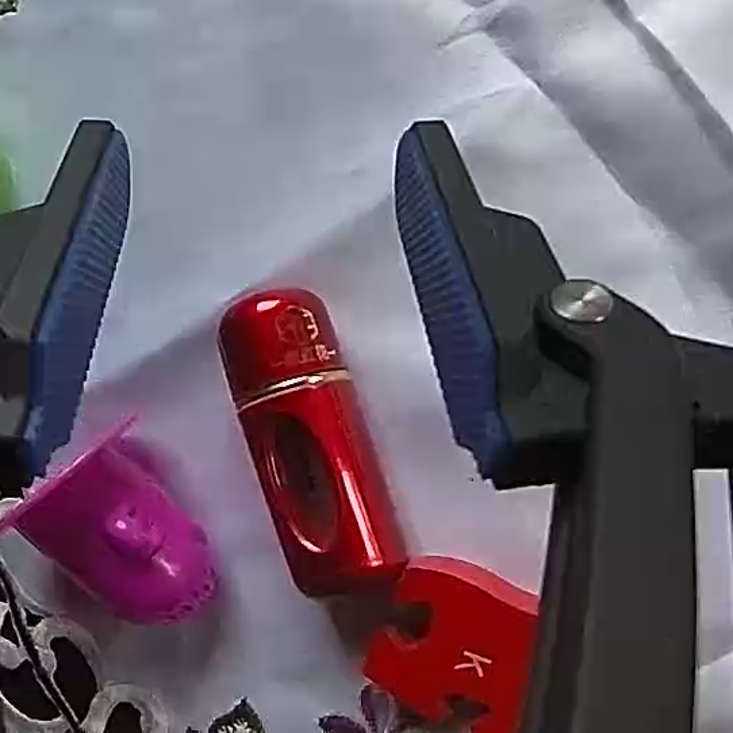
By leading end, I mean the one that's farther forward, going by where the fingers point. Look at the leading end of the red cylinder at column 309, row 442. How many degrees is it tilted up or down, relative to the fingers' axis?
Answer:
33° up
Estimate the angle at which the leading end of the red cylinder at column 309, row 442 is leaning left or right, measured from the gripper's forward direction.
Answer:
17° left
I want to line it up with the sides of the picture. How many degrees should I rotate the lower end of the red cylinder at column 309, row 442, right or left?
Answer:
Turn it 16° left
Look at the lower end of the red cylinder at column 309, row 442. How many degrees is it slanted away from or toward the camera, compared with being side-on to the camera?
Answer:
5° toward
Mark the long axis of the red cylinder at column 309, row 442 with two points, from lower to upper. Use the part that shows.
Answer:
column 354, row 592 and column 265, row 290
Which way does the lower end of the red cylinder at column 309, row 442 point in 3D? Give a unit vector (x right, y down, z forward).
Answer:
[0.30, 0.94, -0.15]
